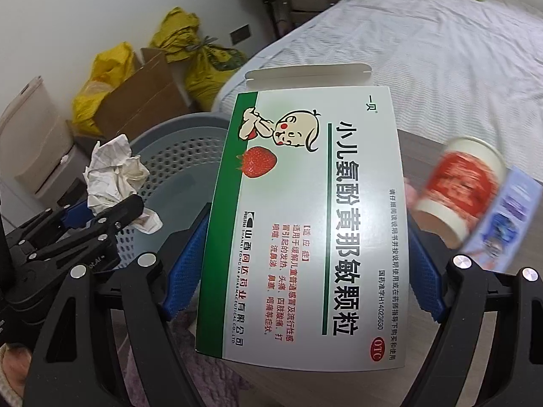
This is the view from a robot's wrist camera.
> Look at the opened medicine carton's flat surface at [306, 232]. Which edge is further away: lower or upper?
The upper edge.
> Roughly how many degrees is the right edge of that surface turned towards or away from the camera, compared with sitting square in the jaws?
Towards the camera by 7 deg.
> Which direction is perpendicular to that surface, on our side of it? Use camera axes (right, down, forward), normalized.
[-0.23, -0.32, -0.92]
